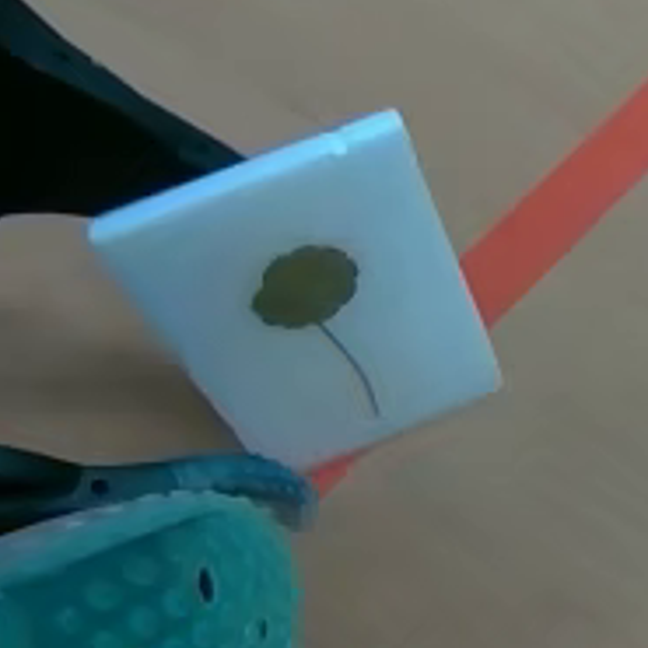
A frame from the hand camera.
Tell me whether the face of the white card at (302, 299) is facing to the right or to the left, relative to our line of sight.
right
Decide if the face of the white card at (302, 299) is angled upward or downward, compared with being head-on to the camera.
down
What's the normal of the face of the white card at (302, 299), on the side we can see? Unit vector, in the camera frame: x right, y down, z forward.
[0.12, 0.69, -0.72]
